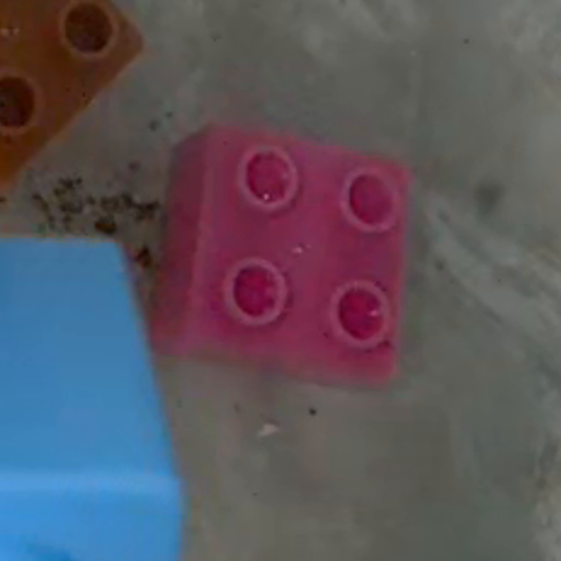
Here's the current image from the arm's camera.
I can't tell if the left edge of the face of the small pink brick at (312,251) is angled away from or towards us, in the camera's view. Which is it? Towards us.
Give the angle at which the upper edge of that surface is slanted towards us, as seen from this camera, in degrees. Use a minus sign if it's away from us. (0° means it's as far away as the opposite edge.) -7
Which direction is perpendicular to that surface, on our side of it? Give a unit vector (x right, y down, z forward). x=0.36, y=-0.10, z=-0.93
